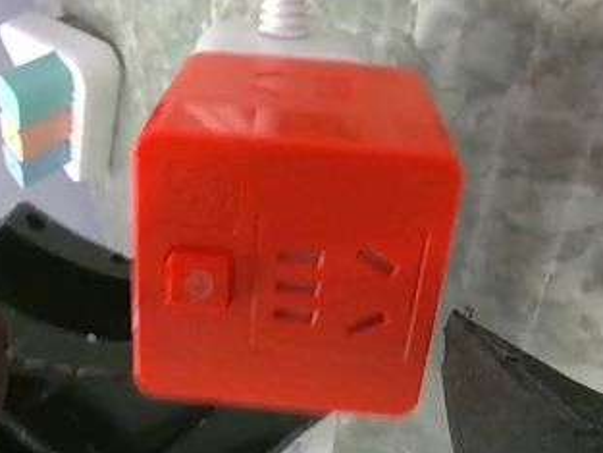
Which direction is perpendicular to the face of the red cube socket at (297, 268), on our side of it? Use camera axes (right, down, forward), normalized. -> [-0.02, 0.38, -0.92]
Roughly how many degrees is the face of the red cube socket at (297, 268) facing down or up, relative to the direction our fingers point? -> up by 27 deg
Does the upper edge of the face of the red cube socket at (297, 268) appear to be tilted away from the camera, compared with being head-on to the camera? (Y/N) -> N
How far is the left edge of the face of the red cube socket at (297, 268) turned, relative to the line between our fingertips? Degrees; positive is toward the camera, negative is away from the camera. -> -4
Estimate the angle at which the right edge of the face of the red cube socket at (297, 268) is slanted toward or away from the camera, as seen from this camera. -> toward by 2 deg
